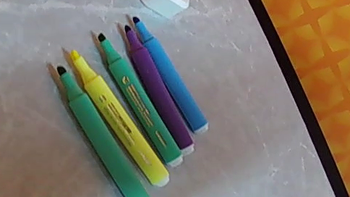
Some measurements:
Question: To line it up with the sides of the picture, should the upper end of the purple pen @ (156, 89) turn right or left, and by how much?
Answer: Turn it right by 27 deg.

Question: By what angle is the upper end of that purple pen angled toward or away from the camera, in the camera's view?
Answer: Away by 6 deg.

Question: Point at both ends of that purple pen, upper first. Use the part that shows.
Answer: (124, 26) and (190, 152)

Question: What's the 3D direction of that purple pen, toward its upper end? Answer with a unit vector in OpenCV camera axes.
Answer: [-0.46, -0.88, 0.06]

